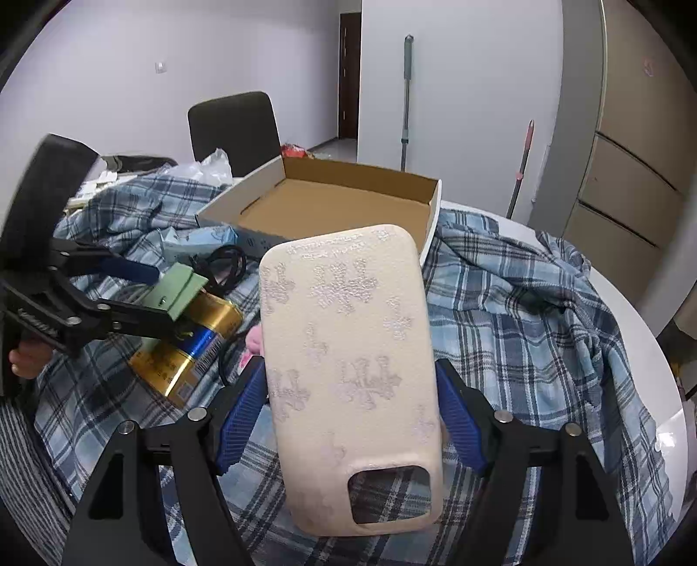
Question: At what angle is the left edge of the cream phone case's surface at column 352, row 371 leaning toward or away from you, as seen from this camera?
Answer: 6 degrees away

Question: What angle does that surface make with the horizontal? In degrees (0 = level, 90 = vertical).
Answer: 32 degrees

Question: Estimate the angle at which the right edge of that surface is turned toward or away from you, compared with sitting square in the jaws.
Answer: 7 degrees toward

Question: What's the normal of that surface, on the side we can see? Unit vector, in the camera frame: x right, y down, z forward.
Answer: x=-0.11, y=-0.27, z=-0.96

